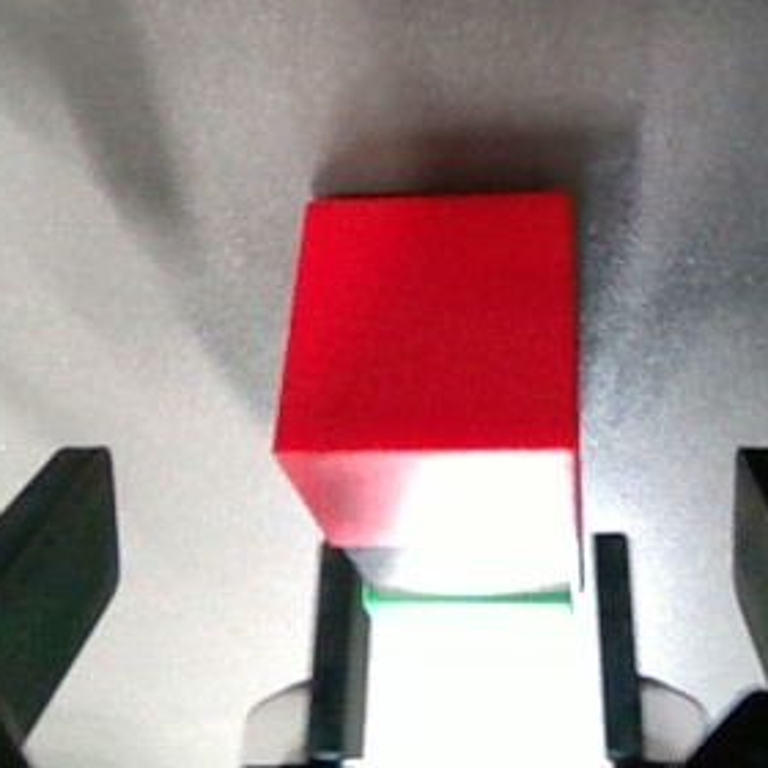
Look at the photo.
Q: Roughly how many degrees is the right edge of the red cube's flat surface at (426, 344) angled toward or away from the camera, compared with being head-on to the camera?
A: 7 degrees toward
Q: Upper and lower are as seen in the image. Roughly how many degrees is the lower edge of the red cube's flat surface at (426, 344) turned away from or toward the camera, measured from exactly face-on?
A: 29 degrees toward
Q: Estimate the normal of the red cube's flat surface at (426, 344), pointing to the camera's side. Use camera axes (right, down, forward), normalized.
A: [-0.14, -0.45, -0.88]
